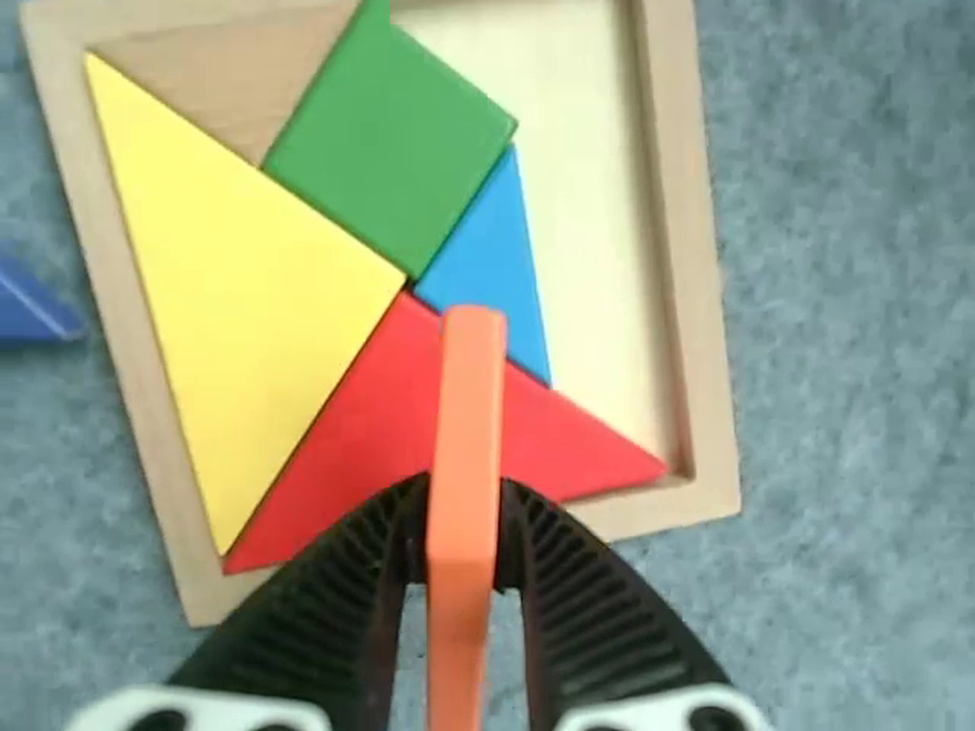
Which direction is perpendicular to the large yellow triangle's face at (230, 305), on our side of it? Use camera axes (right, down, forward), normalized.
[0.05, 0.18, -0.98]
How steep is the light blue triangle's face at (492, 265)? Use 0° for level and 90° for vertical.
3 degrees.
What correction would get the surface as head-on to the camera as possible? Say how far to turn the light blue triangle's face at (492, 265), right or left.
Turn it 5 degrees left.
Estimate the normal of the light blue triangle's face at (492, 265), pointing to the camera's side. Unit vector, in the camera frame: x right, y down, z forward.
[0.08, 0.18, -0.98]
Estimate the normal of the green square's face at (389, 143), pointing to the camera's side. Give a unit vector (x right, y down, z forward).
[0.06, 0.17, -0.98]
